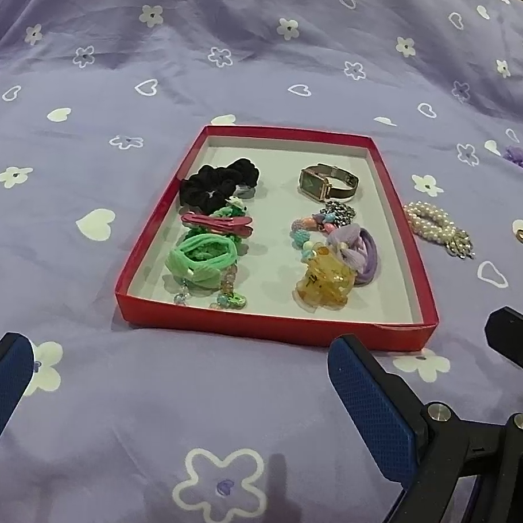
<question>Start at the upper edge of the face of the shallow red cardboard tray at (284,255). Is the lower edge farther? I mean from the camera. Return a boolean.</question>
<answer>false</answer>
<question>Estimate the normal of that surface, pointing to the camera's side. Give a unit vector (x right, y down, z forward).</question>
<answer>[0.06, -0.73, -0.68]</answer>
